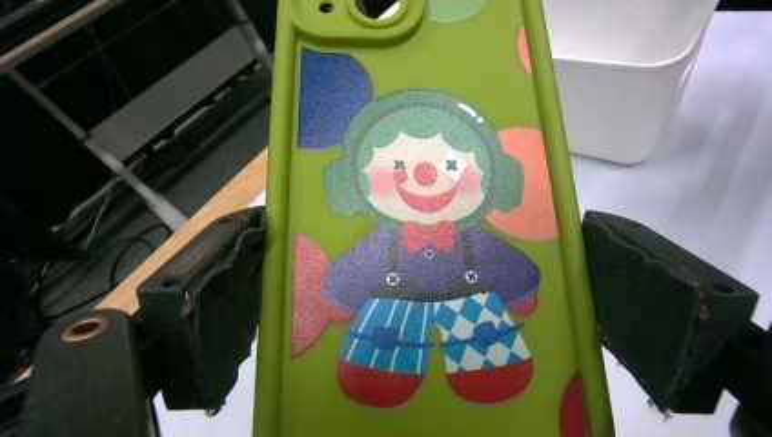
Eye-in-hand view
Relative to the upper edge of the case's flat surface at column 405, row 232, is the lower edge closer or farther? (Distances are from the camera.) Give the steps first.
Normal (right, down, forward): x=0.03, y=-0.27, z=-0.96
Result: closer

